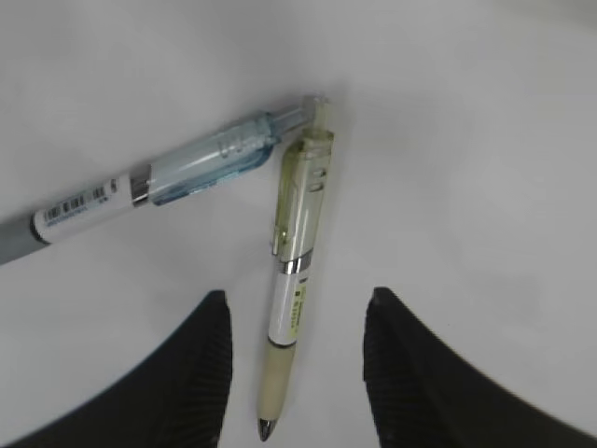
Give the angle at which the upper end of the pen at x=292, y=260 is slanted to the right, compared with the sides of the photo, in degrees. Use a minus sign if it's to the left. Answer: 8
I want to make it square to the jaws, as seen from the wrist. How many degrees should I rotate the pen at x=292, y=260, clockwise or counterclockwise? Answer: turn it 7° CCW
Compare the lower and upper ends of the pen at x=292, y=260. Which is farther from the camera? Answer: lower
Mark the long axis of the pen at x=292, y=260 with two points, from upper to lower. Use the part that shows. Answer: x=315, y=97 and x=267, y=441
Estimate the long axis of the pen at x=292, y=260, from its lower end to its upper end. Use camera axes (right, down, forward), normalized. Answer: [0.13, -0.91, -0.39]
